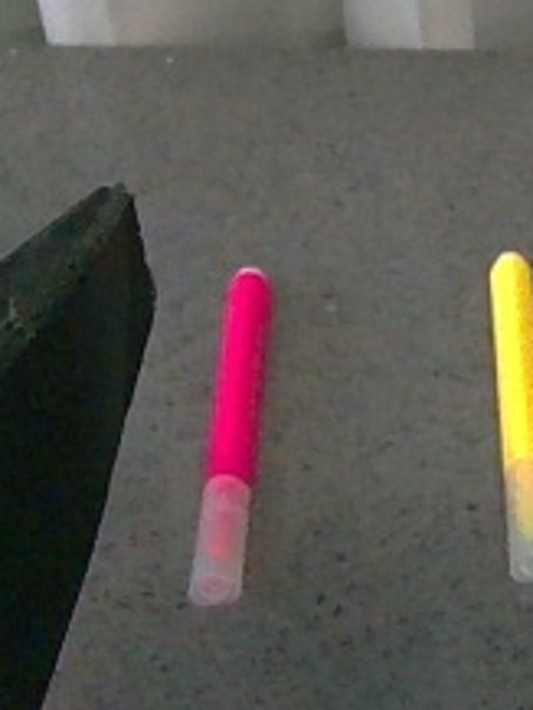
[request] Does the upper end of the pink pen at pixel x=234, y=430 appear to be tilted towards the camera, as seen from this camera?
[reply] no
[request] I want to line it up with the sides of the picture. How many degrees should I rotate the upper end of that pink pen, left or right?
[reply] turn it left by 7°
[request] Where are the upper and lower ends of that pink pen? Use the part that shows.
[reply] x=253, y=269 and x=213, y=604
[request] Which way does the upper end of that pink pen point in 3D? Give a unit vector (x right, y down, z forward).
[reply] x=0.06, y=-0.77, z=0.64
